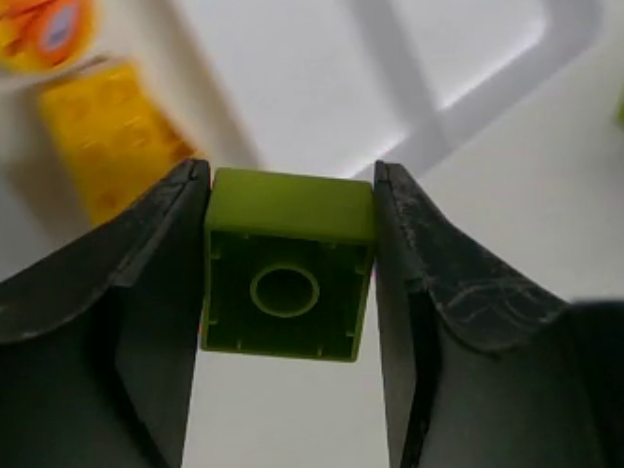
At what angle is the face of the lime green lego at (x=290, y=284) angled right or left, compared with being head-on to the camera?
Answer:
0 degrees
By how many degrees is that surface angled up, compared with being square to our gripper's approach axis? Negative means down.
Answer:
22
